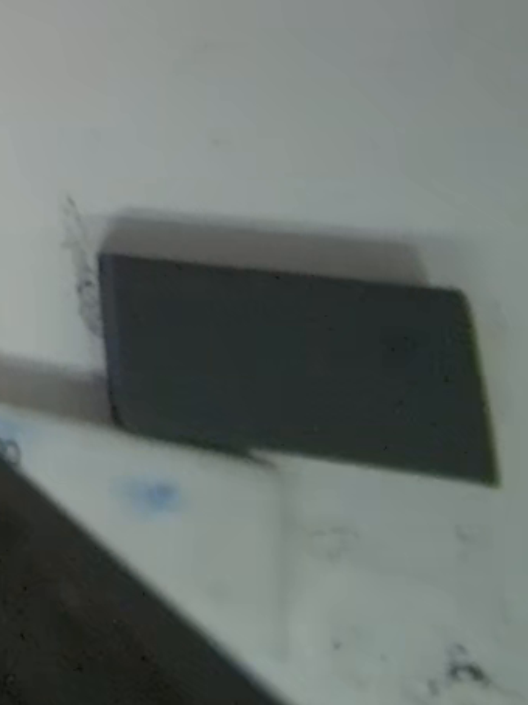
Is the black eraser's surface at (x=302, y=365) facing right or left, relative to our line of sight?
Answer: right
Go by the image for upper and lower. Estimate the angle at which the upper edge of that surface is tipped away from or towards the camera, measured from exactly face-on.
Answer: towards the camera by 3°
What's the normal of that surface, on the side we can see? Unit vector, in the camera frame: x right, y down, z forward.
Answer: x=0.28, y=0.04, z=-0.96
